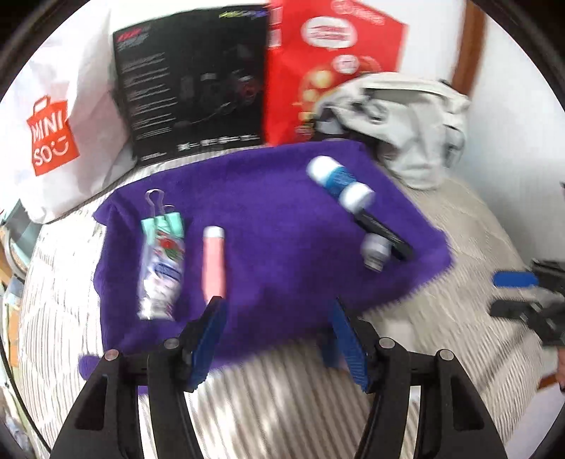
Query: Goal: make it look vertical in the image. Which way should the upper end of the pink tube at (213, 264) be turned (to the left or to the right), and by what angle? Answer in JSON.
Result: {"turn": "right", "degrees": 2}
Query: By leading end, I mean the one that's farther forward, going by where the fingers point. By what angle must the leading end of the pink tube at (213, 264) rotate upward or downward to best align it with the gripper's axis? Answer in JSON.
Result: {"turn": "down", "degrees": 42}
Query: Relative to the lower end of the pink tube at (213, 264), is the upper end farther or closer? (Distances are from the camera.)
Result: farther
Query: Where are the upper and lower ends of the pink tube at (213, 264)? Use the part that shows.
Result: (213, 226) and (215, 303)
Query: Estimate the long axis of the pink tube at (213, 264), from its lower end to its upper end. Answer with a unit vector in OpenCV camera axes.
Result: [-0.18, -0.79, 0.58]
